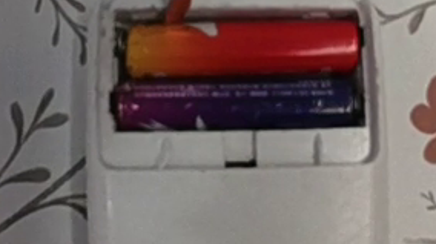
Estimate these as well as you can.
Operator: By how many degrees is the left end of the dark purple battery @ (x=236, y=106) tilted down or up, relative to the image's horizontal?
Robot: Down by 1°
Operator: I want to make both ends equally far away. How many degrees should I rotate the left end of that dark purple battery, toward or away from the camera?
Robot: Turn it away from the camera by 4°
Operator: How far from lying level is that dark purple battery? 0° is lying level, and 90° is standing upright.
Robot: 1°
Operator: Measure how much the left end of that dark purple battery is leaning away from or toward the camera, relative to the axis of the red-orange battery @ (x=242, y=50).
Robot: 0°
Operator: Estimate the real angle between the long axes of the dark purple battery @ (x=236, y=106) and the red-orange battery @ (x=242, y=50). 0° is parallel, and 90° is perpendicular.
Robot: 1°
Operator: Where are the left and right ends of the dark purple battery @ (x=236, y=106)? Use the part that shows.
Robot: (x=114, y=108) and (x=358, y=102)
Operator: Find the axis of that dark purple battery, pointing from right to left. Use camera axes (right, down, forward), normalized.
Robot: x=-1.00, y=0.03, z=-0.03
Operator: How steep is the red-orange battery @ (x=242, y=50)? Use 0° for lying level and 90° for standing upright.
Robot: 1°
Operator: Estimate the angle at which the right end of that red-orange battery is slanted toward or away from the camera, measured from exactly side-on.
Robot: Away by 5°
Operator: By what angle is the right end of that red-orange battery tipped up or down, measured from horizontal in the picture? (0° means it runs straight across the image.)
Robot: Up by 2°
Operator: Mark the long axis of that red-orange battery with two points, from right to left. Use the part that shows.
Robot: (x=360, y=46) and (x=125, y=54)
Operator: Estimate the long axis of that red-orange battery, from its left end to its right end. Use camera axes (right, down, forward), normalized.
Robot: x=1.00, y=-0.04, z=0.03
